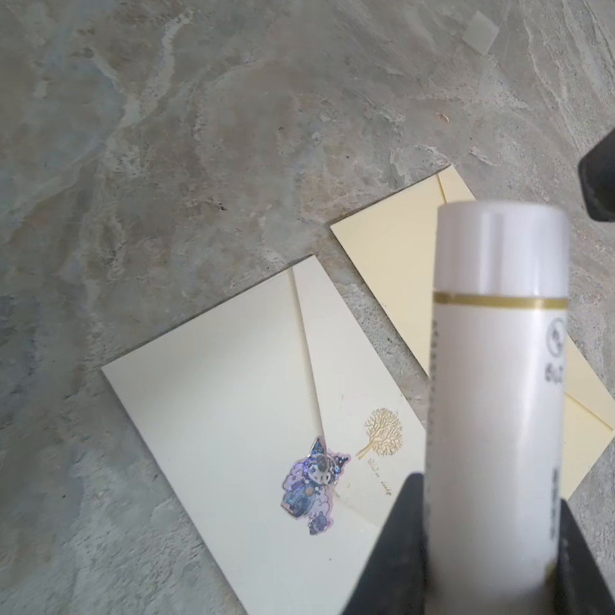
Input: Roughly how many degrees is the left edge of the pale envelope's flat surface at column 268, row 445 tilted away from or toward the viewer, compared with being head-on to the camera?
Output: 3° toward
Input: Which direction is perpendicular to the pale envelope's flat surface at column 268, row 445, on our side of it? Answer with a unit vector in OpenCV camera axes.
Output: x=0.12, y=-0.27, z=-0.95
